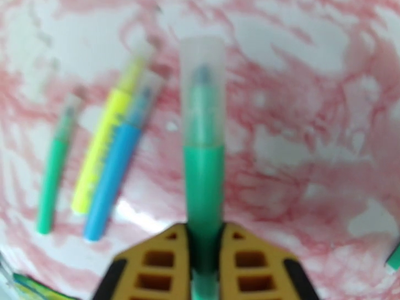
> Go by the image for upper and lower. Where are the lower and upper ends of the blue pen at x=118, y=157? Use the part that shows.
x=90, y=240 and x=156, y=74
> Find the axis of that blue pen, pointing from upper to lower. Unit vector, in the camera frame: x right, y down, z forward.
x=-0.42, y=0.90, z=0.08
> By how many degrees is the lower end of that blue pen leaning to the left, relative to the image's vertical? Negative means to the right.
22
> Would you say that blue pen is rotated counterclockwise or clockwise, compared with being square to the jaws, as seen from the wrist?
clockwise
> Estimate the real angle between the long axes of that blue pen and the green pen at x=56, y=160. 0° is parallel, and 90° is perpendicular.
3 deg
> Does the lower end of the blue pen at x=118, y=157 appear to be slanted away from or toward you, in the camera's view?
away from me
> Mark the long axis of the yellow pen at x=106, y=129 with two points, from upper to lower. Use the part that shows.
x=145, y=48 and x=77, y=213
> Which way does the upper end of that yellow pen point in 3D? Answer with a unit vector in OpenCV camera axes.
x=0.42, y=-0.90, z=-0.07
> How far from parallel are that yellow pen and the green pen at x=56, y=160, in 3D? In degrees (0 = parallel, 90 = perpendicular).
3 deg
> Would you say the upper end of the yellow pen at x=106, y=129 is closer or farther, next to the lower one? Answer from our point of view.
closer
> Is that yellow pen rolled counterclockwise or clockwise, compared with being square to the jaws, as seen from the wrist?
clockwise
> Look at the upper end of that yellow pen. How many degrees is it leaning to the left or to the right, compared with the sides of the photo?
to the right by 22 deg
